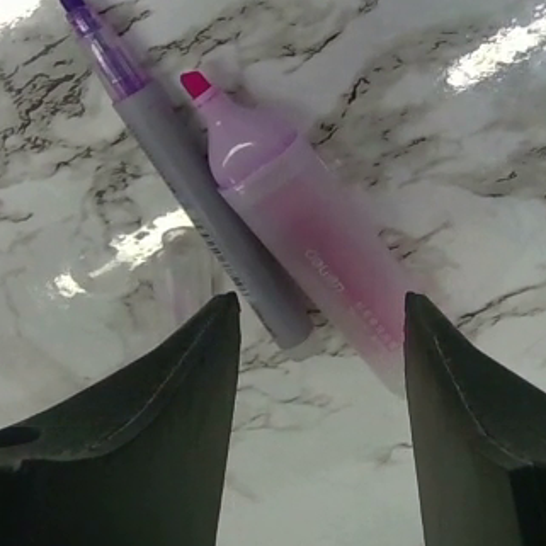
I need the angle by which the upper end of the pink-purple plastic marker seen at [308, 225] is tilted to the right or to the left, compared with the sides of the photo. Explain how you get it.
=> Ends: upper [192, 68]; lower [422, 378]
Result: left by 37°
